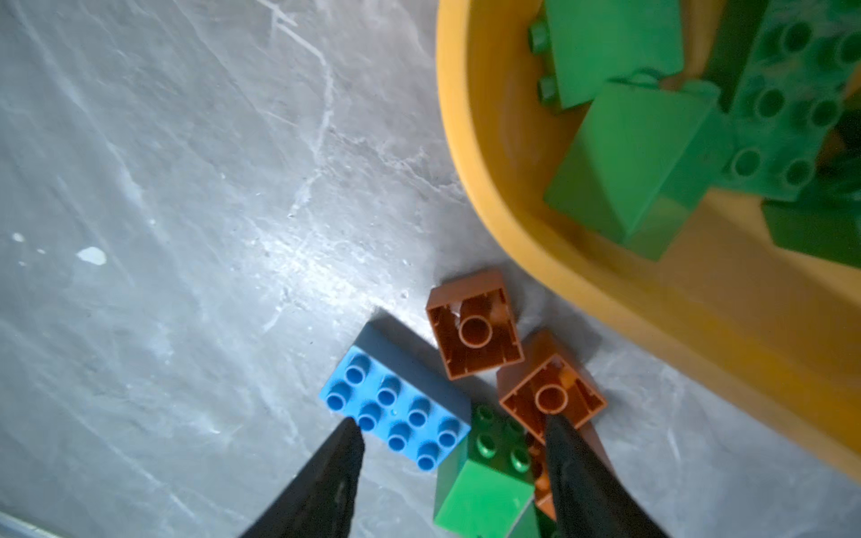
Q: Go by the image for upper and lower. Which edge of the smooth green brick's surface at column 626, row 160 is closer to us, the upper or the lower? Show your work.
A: Normal (right, down, forward): [-0.78, -0.12, -0.61]
Result: Lower
